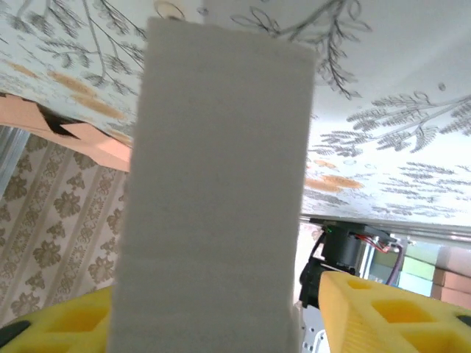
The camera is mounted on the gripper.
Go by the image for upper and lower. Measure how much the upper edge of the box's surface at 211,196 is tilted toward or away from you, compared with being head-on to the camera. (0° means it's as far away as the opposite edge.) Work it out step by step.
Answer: Normal (right, down, forward): x=0.10, y=0.03, z=-0.99
Result: 6° toward.
